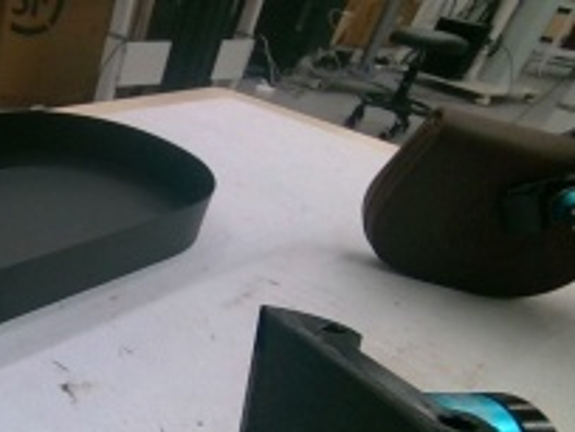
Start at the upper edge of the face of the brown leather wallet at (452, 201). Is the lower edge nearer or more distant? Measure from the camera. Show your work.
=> Normal (right, down, forward): [-0.10, 0.42, -0.90]
Result: More distant
